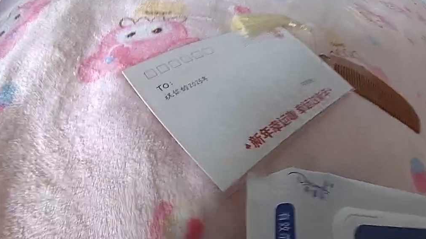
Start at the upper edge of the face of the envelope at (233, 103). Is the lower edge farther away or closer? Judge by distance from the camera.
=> Closer.
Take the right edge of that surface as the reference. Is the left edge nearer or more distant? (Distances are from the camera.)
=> Nearer.
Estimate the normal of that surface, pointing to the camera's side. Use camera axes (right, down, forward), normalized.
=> (0.23, -0.60, -0.77)
